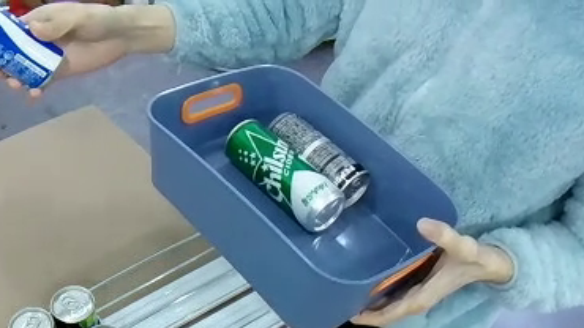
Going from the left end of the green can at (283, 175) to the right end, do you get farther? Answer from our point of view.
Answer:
No
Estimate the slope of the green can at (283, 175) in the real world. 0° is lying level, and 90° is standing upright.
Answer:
0°
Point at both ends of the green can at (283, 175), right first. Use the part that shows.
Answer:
(333, 221) and (232, 130)
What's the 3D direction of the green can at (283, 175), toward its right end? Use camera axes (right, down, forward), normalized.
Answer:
(0.65, 0.59, -0.47)
